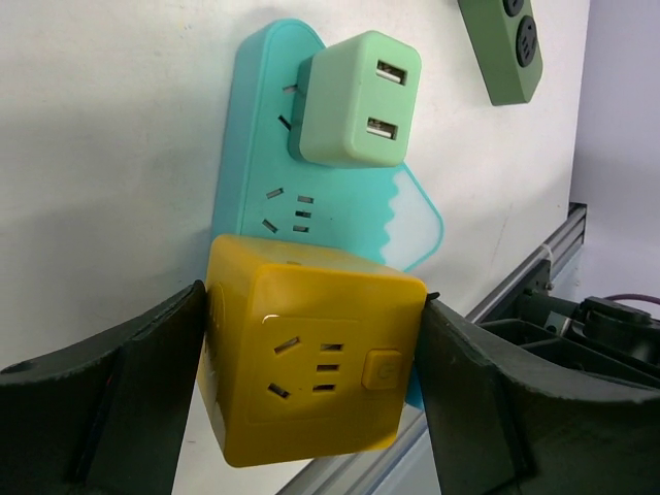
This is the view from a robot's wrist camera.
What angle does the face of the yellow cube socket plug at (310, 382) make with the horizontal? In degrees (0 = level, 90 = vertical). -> 20°
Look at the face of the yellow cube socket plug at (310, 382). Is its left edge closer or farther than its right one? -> closer
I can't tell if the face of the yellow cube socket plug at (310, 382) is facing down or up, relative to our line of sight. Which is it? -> down
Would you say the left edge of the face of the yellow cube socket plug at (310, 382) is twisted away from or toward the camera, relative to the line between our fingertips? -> toward
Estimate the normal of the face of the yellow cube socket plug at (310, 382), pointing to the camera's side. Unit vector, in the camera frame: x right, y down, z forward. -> [0.44, 0.16, -0.89]
